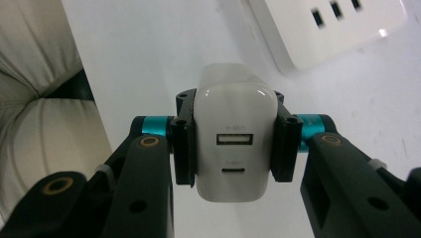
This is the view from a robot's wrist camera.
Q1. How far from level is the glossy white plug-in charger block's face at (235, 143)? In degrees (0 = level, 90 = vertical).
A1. 17°

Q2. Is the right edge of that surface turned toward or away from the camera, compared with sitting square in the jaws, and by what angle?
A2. 0°

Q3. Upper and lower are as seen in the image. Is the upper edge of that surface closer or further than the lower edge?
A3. closer

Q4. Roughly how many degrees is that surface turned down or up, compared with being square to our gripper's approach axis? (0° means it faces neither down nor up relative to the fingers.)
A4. 2° down

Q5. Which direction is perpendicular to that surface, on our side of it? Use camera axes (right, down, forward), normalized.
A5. [0.01, 0.34, -0.94]

